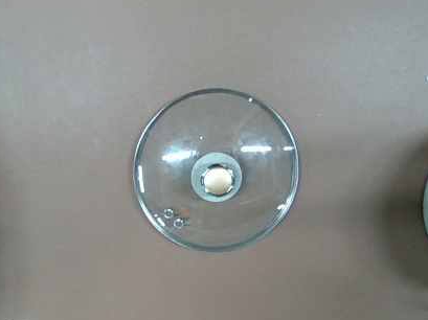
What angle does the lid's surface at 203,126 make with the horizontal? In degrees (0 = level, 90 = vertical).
0 deg
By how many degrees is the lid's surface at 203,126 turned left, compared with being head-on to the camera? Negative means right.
-2
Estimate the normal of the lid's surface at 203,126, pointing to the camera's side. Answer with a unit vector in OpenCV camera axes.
(0.06, 0.11, -0.99)
